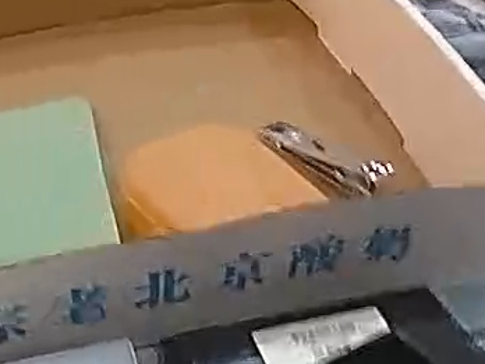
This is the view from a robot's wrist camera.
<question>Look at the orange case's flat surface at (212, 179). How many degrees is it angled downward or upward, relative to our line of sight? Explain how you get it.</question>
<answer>Normal (right, down, forward): [0.03, -0.80, -0.60]
Result: 53 degrees upward</answer>
